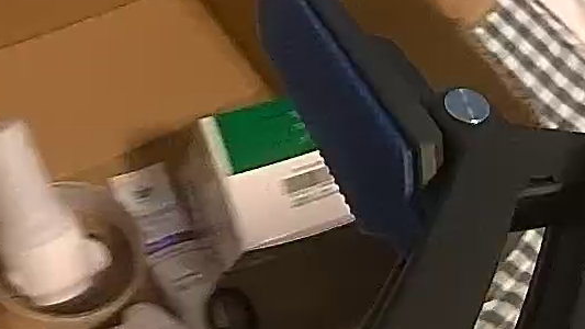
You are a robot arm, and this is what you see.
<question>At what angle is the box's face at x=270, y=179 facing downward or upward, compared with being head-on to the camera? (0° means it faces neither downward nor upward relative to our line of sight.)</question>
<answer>22 deg upward</answer>
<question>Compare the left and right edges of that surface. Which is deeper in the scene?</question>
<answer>The right edge</answer>
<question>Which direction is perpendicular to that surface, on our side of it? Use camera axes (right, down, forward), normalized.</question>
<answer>[0.30, -0.39, -0.87]</answer>
